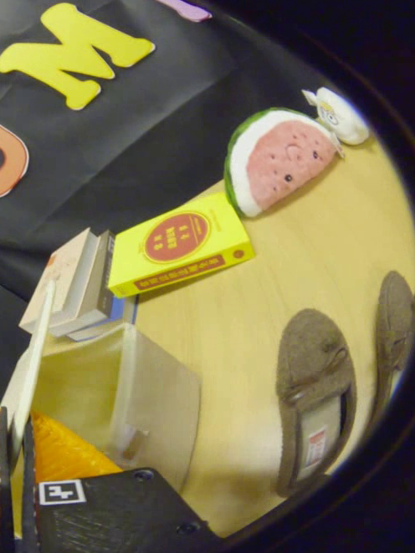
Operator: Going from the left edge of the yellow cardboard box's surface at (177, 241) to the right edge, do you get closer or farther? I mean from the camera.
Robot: Closer.
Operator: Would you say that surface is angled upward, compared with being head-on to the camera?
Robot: Yes.
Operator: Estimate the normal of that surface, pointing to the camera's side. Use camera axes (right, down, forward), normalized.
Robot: (-0.28, -0.62, -0.73)
